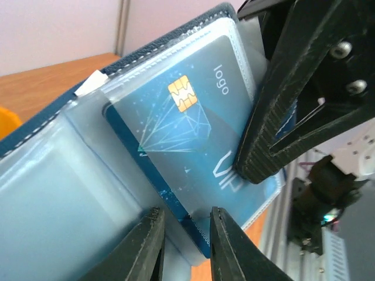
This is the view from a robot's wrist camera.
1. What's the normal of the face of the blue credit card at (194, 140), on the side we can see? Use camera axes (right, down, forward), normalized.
x=0.50, y=0.21, z=-0.84
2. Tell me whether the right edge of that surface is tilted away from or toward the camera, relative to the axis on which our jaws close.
Away from the camera
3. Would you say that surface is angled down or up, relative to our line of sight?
Down
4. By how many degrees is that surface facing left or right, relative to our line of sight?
Right by 32°
